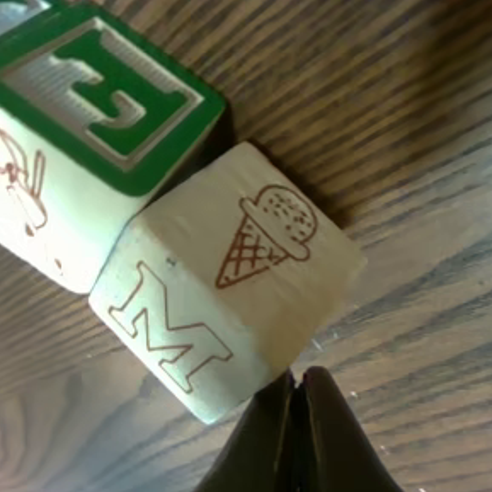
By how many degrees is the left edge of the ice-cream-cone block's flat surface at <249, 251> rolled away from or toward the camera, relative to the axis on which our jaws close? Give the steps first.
Normal (right, down, forward): (0.42, -0.38, -0.82)
Line between the fingertips: (1.00, 0.01, -0.09)
Result: toward the camera by 30°

